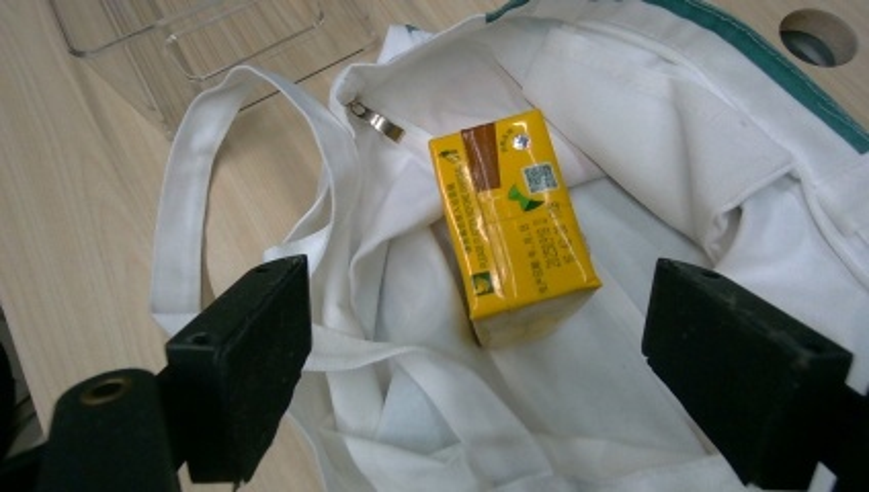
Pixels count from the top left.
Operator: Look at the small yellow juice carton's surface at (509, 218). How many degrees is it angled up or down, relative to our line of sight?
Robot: 19° up
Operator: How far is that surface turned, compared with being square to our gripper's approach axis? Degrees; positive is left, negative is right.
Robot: 10
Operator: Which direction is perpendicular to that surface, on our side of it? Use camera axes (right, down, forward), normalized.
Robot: [-0.13, -0.27, -0.95]
